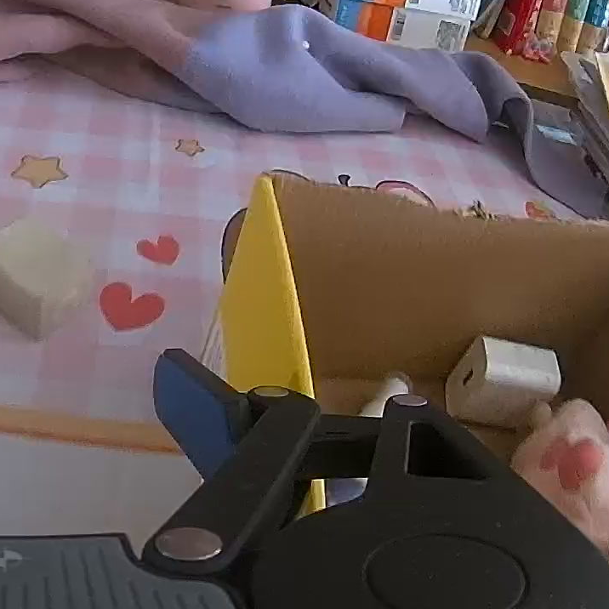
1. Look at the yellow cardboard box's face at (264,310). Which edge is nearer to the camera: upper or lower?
lower
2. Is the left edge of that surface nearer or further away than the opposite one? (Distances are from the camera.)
further away
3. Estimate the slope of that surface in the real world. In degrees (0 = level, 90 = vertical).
89 deg
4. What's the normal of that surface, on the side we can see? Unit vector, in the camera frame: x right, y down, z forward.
(-0.93, -0.09, -0.35)
